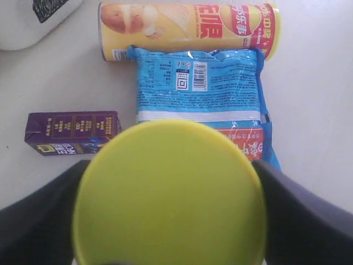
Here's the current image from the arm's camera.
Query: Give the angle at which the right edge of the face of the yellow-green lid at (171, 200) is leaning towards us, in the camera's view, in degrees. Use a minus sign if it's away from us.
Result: -3
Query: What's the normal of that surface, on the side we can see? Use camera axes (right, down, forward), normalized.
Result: [0.07, -0.08, -0.99]
